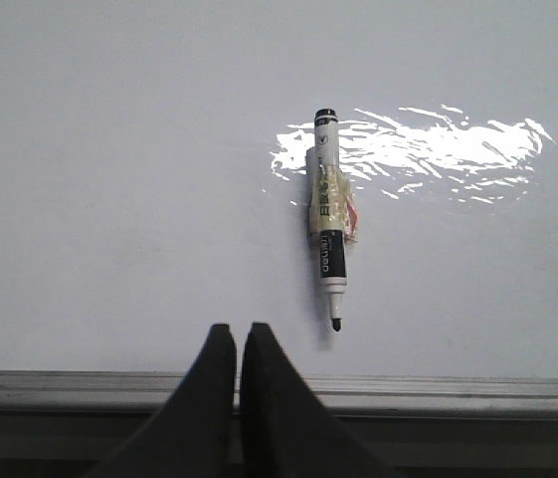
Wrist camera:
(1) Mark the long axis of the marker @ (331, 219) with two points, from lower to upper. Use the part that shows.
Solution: (337, 331) and (325, 108)
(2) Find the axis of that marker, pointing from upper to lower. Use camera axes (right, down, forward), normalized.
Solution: x=0.02, y=0.97, z=-0.23
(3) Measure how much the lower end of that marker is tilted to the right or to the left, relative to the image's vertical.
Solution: right by 3 degrees
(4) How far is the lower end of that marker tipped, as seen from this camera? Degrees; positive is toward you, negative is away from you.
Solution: 16
